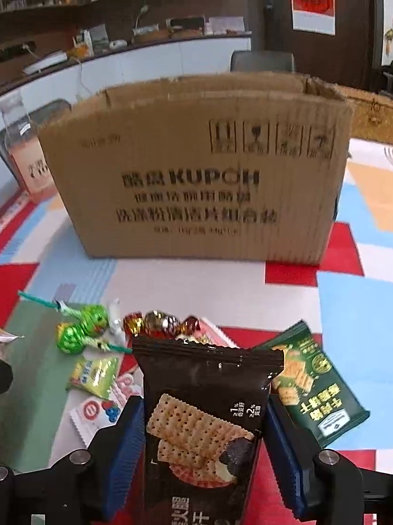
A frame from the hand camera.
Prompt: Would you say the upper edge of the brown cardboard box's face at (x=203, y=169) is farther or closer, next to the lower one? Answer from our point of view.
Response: closer

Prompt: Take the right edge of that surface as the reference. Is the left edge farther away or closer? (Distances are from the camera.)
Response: farther away

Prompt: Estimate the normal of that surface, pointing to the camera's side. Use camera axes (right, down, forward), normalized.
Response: (-0.16, 0.71, -0.68)

